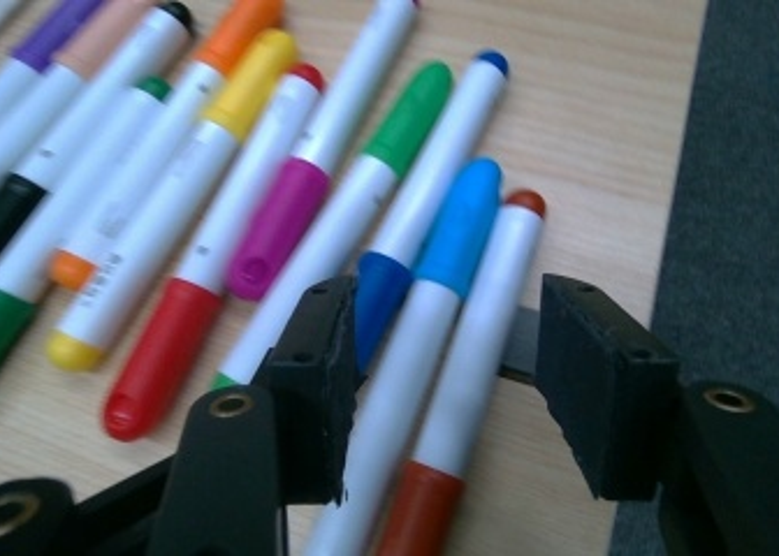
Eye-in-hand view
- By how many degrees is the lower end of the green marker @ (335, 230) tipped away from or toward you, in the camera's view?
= 17 deg toward me.
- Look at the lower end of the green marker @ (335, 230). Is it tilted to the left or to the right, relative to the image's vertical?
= To the left.
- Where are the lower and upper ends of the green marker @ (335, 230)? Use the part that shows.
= (219, 388) and (452, 72)
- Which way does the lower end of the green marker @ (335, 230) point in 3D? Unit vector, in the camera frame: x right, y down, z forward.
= (-0.55, 0.80, -0.24)
